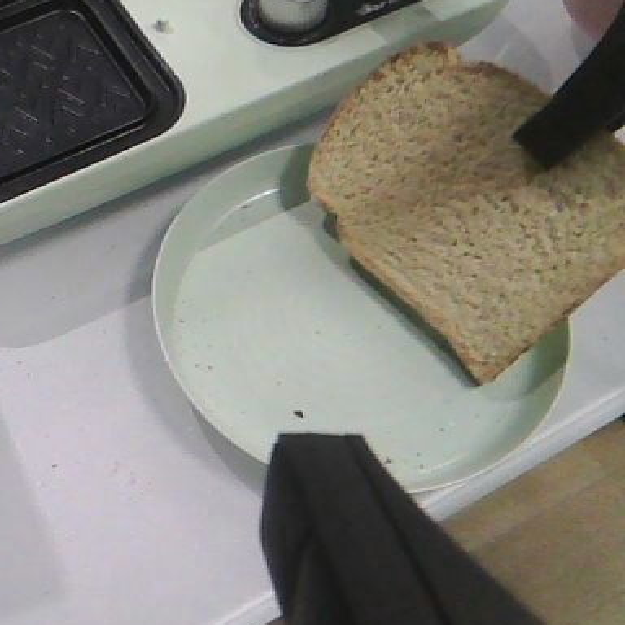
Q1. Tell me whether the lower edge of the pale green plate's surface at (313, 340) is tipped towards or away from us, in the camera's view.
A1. Towards us

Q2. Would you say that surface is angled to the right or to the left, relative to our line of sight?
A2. To the right

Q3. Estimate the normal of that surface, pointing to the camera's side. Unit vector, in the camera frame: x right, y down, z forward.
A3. [0.14, -0.48, -0.86]

